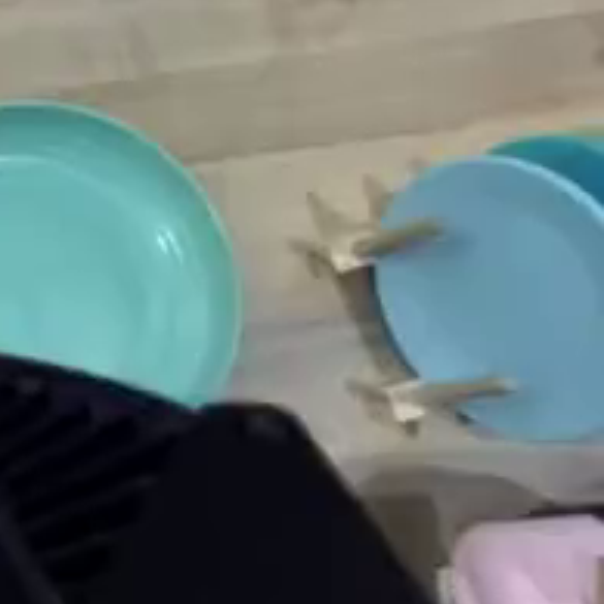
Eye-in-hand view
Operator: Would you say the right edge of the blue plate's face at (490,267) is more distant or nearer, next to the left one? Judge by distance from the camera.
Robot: nearer
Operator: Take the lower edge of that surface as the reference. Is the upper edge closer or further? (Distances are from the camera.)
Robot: closer
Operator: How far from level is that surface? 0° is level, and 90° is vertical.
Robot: 78°
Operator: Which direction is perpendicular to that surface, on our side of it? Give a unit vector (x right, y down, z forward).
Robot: (-0.71, 0.30, -0.64)
